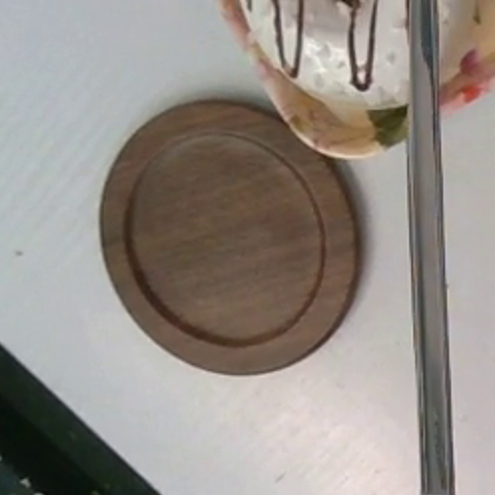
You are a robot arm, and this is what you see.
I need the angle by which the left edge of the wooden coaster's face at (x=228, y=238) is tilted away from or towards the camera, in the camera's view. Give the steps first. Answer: Normal (right, down, forward): [-0.36, 0.07, -0.93]
Result: 22° away from the camera
